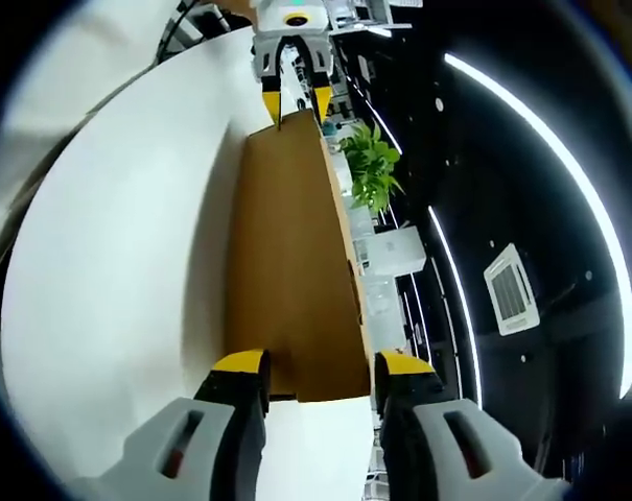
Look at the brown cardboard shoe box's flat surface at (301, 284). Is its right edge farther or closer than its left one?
closer
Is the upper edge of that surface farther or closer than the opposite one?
farther
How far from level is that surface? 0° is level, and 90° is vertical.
88 deg
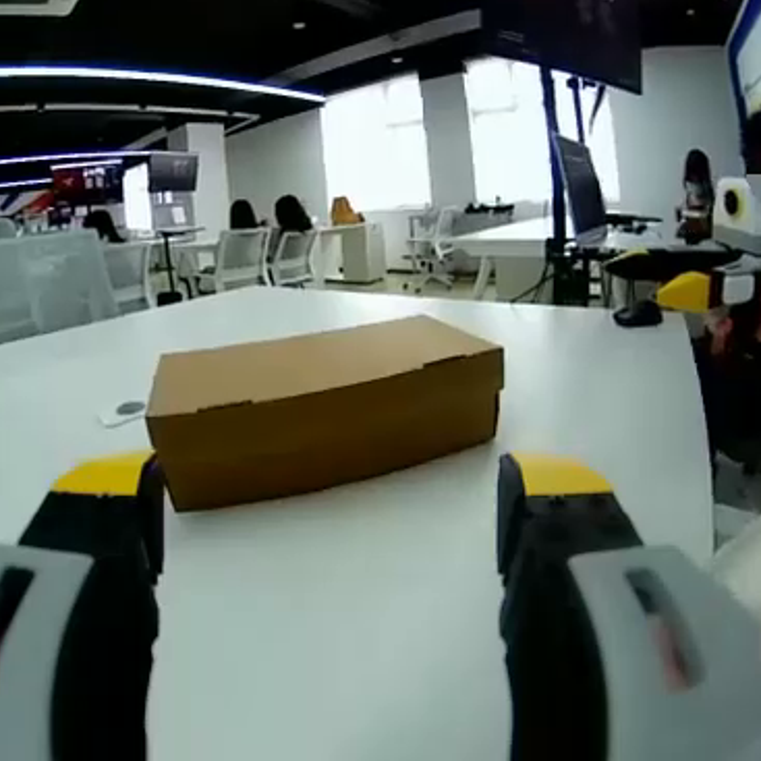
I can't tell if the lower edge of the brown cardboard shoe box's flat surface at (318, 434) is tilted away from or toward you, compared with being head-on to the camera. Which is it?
away
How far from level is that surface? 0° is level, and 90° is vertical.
89 deg
